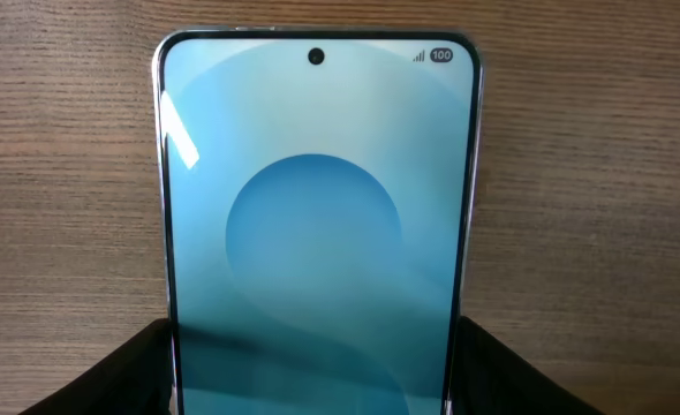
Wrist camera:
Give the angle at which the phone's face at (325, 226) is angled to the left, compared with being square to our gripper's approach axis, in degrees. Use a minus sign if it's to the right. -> 1
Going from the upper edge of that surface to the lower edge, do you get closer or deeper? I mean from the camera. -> Deeper
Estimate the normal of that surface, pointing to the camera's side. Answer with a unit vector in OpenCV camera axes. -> x=0.05, y=0.21, z=-0.98
